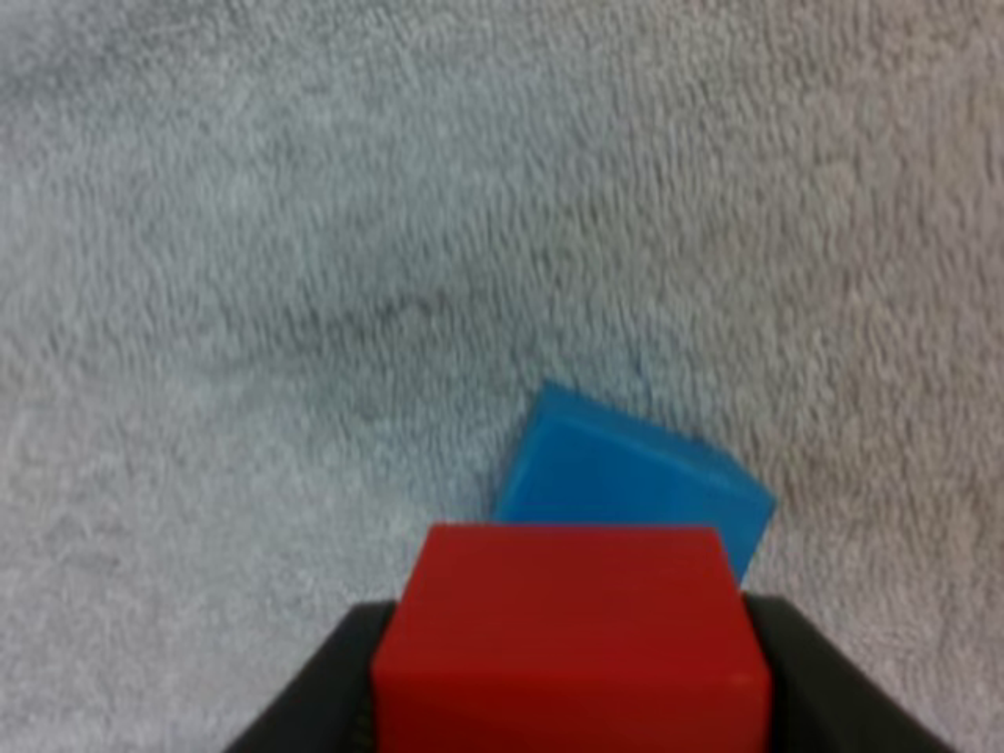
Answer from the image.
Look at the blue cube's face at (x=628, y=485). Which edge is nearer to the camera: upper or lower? Upper.
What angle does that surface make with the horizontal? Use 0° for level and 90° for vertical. 3°.
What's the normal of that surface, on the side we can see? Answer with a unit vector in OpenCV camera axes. x=-0.07, y=0.15, z=-0.99
